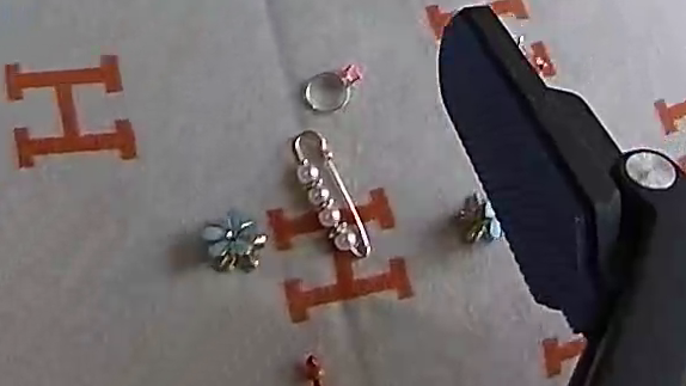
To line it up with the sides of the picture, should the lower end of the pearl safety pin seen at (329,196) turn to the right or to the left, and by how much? Turn it 25° left.
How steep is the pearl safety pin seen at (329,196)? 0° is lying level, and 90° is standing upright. 2°.
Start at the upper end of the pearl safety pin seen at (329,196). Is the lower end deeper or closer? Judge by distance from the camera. Closer.
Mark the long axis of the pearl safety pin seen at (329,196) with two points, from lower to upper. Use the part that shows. (360,260) and (299,132)
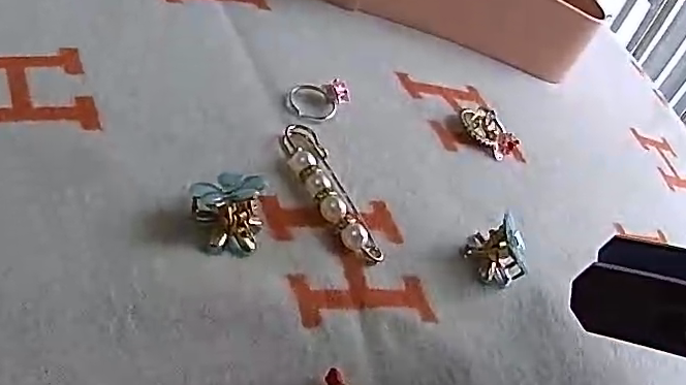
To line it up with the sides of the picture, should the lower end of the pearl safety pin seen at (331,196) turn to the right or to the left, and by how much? Turn it 33° left.
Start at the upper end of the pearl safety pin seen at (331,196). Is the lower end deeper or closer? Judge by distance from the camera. Closer.
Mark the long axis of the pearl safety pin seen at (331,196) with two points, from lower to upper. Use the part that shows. (373,265) and (285,128)
